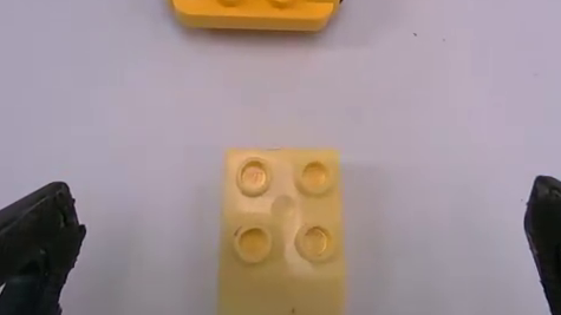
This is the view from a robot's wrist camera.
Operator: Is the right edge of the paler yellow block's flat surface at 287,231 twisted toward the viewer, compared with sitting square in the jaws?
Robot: No
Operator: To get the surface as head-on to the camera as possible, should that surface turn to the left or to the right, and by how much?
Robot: Turn it 7 degrees to the left
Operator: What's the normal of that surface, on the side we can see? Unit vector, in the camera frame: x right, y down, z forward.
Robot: (0.12, -0.12, -0.99)
